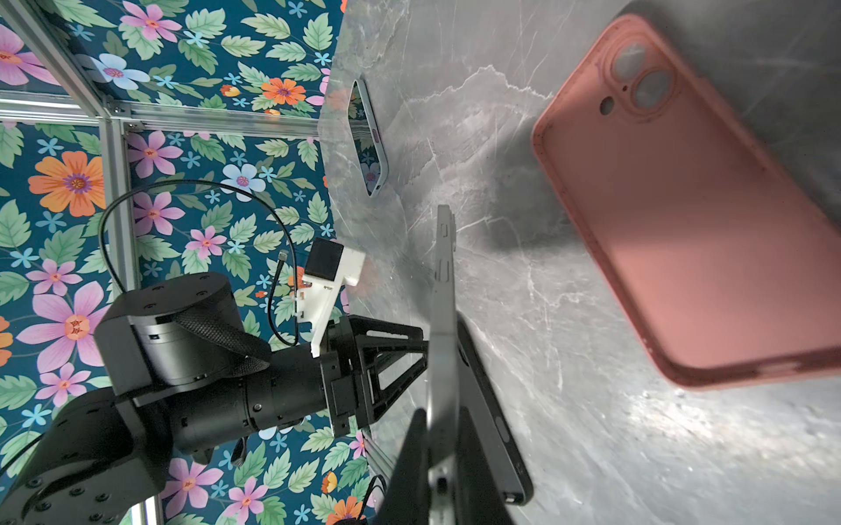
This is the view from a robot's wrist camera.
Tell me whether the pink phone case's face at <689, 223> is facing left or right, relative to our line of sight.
Left

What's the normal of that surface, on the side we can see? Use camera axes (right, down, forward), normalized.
(-0.88, 0.15, -0.45)

